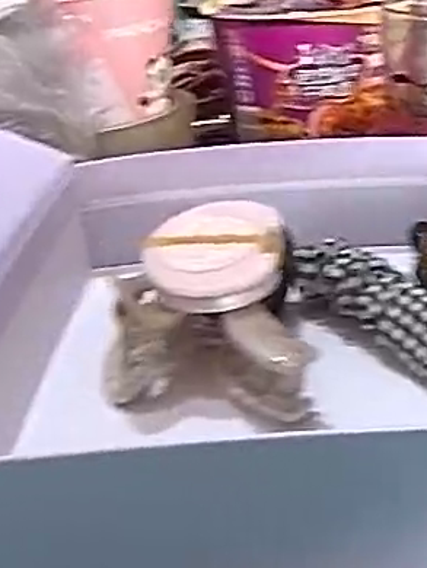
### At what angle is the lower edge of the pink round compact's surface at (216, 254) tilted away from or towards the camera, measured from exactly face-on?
towards by 52°

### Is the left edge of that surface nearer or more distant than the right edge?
more distant

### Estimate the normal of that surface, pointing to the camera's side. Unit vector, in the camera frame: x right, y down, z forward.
(-0.14, -0.76, -0.64)

